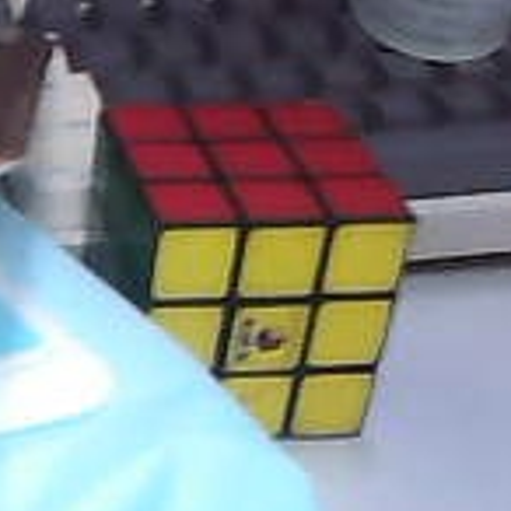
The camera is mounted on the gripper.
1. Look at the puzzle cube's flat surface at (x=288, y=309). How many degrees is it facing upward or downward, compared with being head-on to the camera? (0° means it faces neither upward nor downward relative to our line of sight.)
31° downward
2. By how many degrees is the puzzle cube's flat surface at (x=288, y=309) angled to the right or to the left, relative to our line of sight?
14° to the right
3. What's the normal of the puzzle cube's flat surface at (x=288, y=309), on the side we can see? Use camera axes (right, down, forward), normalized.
x=0.19, y=0.48, z=-0.86
